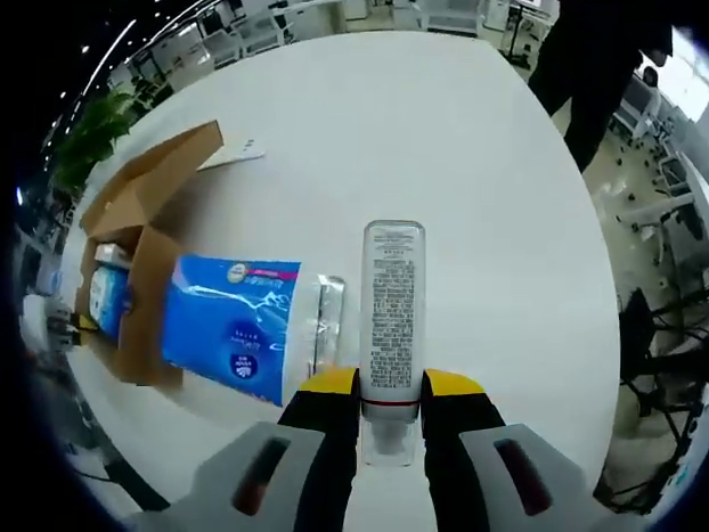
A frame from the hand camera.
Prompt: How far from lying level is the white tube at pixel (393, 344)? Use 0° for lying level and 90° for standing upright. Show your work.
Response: Ends: upper (396, 221); lower (388, 464)
Axis, lower to upper (right, down, forward): [0.04, -0.99, 0.12]
Up: [-0.16, -0.34, -0.93]
Result: 13°

